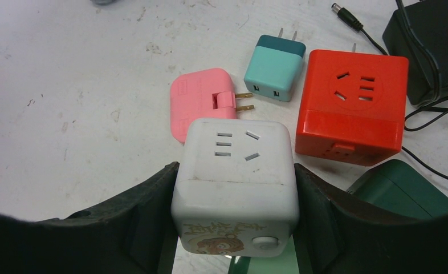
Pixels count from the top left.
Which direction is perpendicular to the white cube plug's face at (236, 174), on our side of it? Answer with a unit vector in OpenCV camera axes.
(0.02, -0.65, -0.76)
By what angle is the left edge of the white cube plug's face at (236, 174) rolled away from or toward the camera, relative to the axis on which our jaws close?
Toward by 4°.
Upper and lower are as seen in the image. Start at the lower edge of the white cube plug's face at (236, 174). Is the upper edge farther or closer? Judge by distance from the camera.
Farther.
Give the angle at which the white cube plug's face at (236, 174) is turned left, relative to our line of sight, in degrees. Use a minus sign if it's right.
-4
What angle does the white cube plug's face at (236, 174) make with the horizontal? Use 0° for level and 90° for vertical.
29°.
